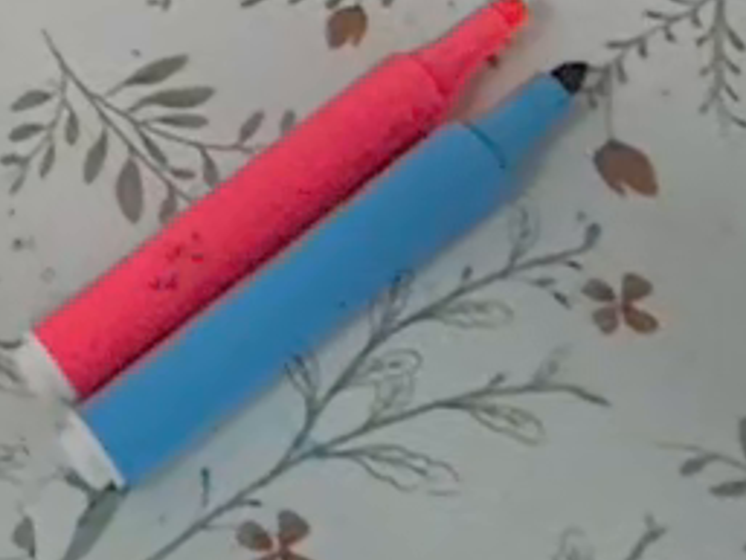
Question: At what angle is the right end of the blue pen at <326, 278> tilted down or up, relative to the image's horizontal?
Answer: 38 degrees up

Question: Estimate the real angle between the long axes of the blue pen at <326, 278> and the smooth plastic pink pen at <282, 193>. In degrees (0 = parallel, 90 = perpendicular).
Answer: 1 degree

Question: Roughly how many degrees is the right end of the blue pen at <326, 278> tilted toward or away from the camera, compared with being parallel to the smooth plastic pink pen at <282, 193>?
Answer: 1 degree toward

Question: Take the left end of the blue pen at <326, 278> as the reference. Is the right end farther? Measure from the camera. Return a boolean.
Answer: True

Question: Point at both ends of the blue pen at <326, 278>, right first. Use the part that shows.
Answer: <592, 72> and <76, 472>

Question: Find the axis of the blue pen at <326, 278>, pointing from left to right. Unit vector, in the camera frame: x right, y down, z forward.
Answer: x=0.76, y=-0.62, z=0.21

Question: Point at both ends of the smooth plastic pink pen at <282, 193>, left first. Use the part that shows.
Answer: <53, 370> and <525, 6>

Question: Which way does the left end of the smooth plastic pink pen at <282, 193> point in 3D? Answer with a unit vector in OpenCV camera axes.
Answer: x=-0.75, y=0.62, z=-0.23

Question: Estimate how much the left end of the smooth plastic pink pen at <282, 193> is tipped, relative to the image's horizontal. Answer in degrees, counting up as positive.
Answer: -38

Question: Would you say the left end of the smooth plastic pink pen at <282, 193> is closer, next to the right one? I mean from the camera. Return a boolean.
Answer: True

